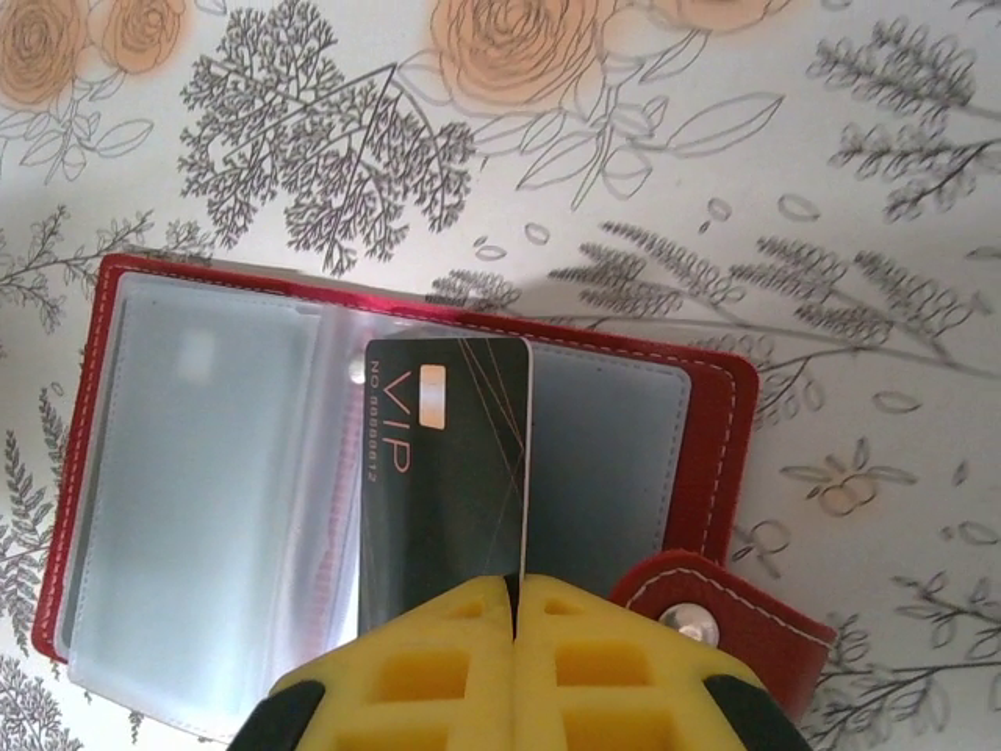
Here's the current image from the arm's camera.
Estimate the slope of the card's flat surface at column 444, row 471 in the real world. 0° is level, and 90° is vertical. 17 degrees
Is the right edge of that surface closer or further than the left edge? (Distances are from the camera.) closer
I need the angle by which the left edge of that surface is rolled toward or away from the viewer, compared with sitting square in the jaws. 36 degrees away from the viewer
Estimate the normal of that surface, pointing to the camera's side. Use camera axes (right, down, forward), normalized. x=-0.59, y=0.00, z=-0.81
